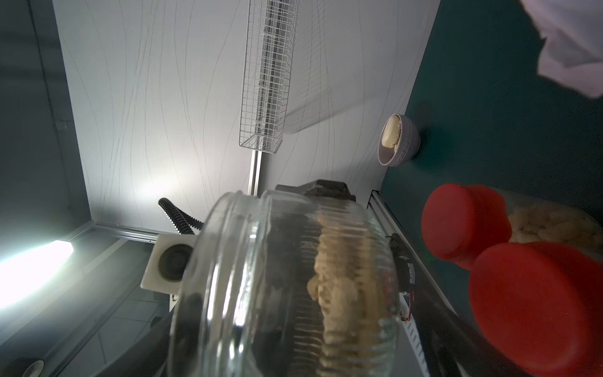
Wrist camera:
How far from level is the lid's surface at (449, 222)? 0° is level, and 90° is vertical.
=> 3°
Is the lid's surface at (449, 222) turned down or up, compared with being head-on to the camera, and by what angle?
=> up by 11°
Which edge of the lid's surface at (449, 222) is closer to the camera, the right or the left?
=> right
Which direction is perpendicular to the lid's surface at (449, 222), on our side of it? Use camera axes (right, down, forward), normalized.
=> x=-0.98, y=-0.19, z=-0.11
